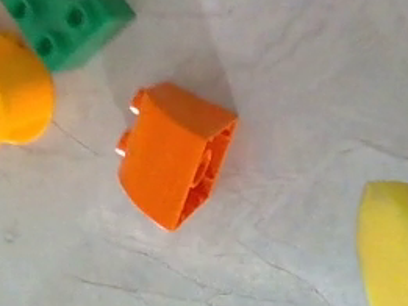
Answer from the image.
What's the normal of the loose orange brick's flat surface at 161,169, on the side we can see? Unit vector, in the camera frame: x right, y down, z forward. [-0.59, 0.12, -0.79]
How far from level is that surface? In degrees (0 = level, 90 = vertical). 17°
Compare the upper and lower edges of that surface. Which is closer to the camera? The upper edge
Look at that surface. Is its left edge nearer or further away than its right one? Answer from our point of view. Further away
